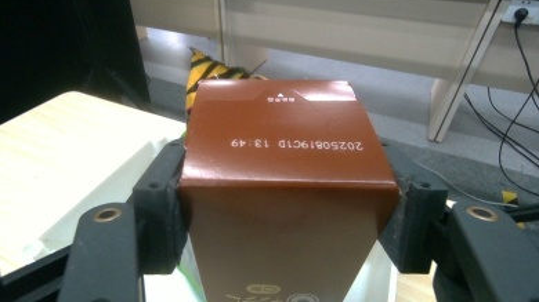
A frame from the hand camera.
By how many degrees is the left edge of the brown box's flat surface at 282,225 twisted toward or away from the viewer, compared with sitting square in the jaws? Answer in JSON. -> {"direction": "away", "degrees": 1}
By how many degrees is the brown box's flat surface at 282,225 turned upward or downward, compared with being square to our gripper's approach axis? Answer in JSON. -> {"direction": "down", "degrees": 21}
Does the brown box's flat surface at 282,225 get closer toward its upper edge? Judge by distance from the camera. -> yes
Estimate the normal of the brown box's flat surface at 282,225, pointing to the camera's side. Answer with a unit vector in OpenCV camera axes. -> [0.04, 0.66, -0.75]
